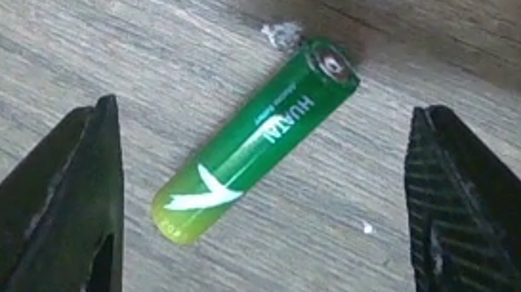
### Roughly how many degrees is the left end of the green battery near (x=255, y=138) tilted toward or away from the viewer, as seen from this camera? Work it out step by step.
Ends: left (x=162, y=230); right (x=341, y=53)
Axis, right to left (right, down, forward): (-0.62, 0.58, 0.53)
Result: 33° away

